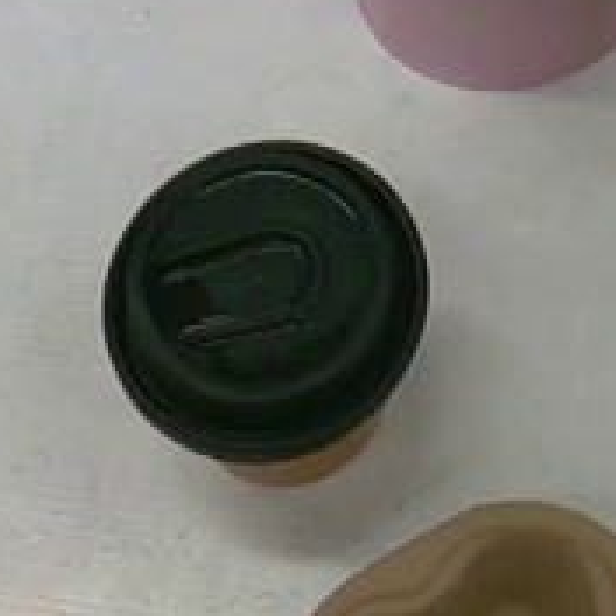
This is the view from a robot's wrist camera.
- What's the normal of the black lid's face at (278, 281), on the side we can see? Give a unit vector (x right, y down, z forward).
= [-0.06, -0.41, -0.91]
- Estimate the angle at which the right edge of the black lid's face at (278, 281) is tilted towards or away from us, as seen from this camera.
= towards us by 5 deg
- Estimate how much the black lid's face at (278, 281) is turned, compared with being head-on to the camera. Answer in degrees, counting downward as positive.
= -26
